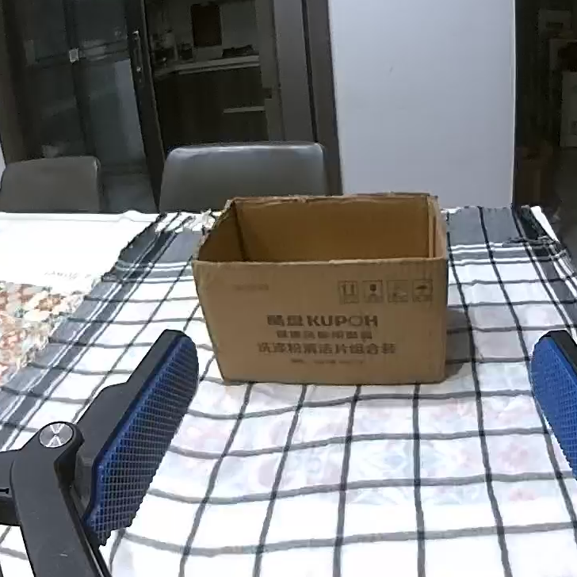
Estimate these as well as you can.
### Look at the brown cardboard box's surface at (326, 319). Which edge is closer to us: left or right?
right

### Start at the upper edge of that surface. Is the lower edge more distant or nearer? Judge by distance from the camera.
more distant

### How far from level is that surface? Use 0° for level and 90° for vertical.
88°

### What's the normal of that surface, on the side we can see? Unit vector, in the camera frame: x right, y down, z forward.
[-0.19, 0.57, -0.80]

